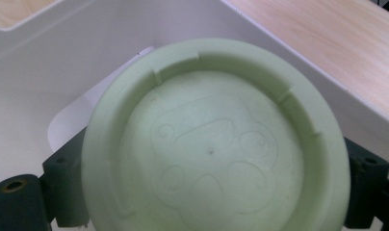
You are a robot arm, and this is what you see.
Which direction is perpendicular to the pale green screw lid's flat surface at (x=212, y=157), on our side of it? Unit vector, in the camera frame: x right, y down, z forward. (0.05, -0.32, -0.95)
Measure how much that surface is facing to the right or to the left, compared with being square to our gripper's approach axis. 0°
